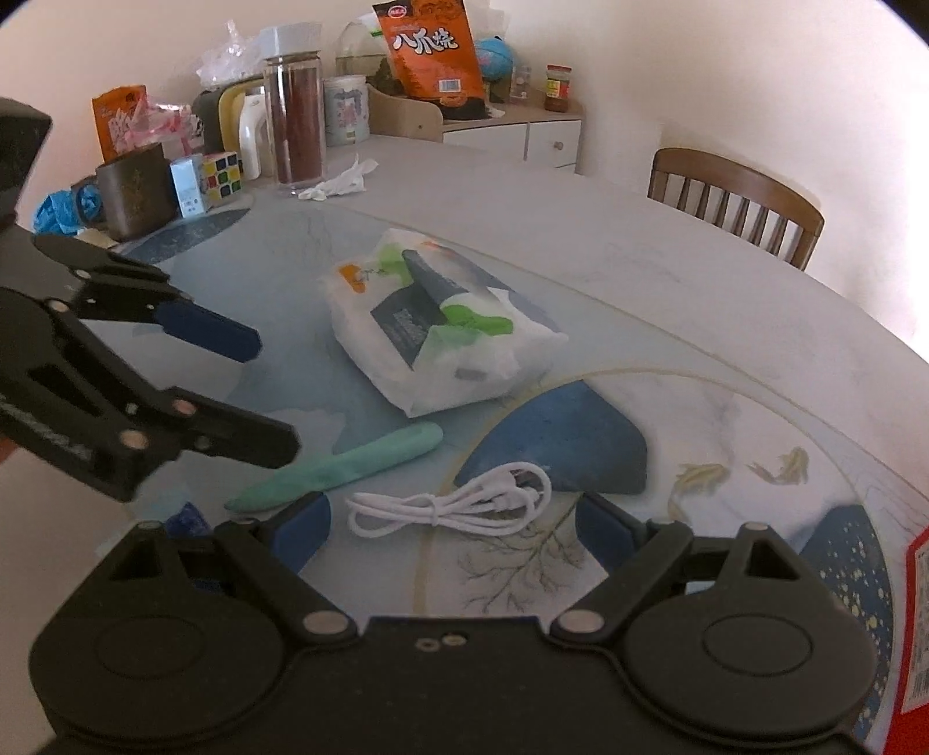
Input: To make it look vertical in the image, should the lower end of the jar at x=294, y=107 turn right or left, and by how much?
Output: turn it 3° left
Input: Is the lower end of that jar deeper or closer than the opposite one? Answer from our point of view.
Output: deeper
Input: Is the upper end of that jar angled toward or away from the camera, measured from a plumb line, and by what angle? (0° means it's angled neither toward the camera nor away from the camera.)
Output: 4° toward
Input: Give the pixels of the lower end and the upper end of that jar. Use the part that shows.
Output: x=301, y=192 and x=292, y=23
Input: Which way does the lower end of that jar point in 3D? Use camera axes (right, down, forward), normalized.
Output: (-0.09, 0.70, 0.71)
